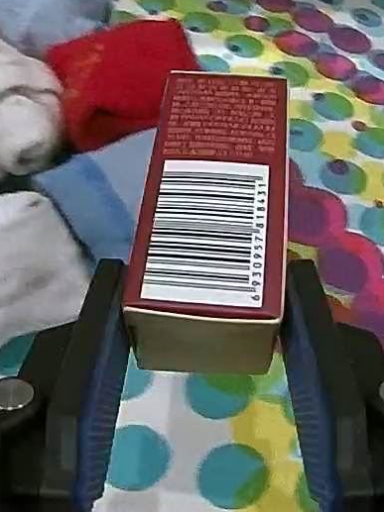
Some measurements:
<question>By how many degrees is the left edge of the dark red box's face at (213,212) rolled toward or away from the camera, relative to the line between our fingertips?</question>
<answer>0°</answer>
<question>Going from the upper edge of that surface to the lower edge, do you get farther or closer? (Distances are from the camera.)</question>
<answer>closer</answer>
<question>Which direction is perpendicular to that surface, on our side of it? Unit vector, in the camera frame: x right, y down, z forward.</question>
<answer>[-0.02, -0.49, -0.87]</answer>
